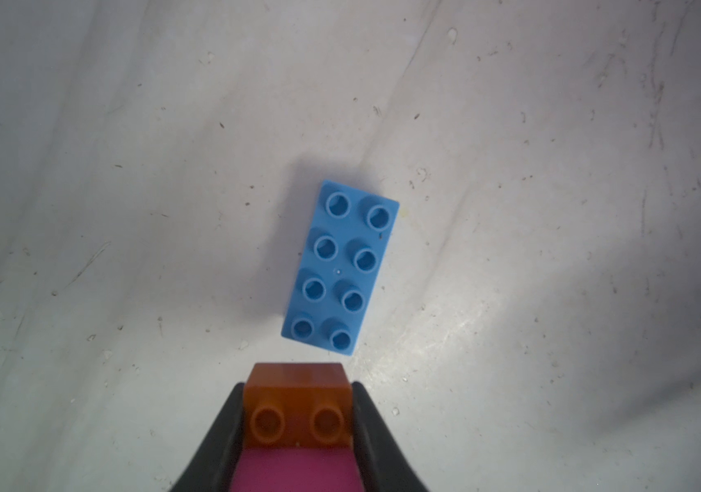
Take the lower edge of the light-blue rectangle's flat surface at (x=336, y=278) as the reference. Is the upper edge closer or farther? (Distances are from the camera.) Closer.
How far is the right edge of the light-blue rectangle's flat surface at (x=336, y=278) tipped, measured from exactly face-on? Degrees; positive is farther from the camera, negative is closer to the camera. 7
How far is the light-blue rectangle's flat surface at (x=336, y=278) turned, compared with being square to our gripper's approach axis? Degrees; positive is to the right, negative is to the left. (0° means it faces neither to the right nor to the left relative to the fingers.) 0
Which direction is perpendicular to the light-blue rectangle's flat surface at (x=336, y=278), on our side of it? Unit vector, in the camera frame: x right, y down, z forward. x=0.17, y=0.14, z=-0.98
